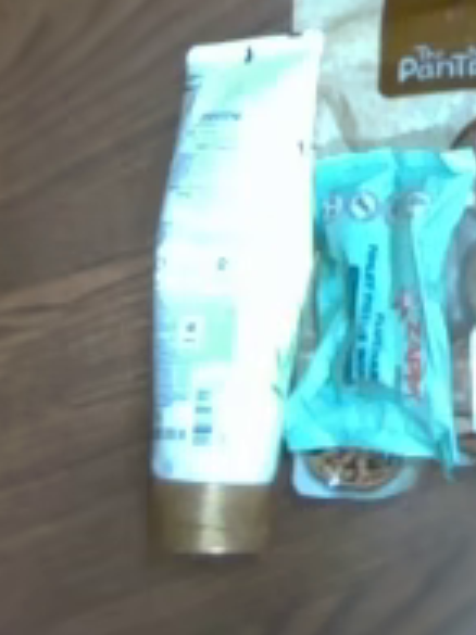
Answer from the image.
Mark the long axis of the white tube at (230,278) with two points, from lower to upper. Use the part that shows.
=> (203,552) and (254,28)
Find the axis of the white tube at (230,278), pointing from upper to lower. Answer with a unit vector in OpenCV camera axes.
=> (-0.08, 0.99, -0.12)
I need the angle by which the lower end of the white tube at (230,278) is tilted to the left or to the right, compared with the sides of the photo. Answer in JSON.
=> {"direction": "left", "degrees": 6}
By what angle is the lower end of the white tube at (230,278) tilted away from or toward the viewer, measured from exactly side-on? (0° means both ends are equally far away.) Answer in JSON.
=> {"direction": "toward", "degrees": 9}
